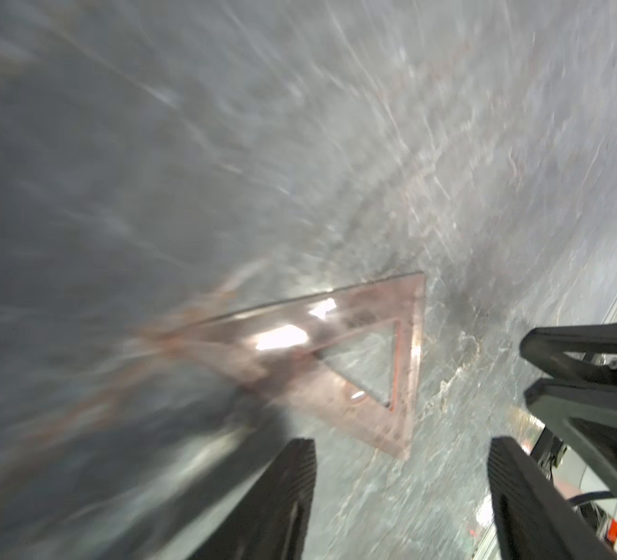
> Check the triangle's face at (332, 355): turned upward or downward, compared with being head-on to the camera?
Down
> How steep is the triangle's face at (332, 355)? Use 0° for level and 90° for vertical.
0 degrees
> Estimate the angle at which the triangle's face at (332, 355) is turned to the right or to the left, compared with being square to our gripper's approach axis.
44 degrees right
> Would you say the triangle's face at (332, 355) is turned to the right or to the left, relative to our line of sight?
Right
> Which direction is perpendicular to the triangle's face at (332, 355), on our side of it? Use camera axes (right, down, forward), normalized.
x=0.48, y=0.25, z=-0.84
